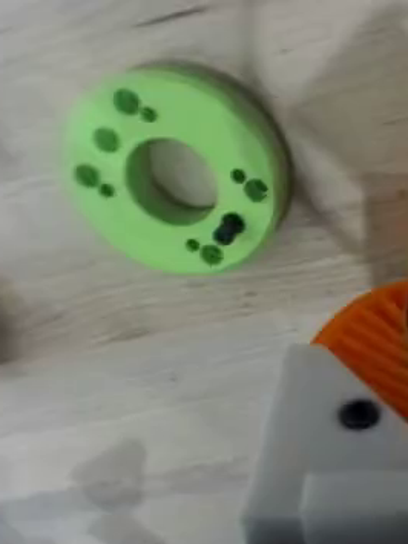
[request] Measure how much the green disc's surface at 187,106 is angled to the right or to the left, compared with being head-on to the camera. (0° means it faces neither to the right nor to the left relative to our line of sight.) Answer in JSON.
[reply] {"direction": "left", "degrees": 22}
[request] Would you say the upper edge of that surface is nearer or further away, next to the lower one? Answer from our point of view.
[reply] Nearer.
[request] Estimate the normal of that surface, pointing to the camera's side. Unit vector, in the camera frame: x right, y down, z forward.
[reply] [-0.34, 0.46, -0.82]
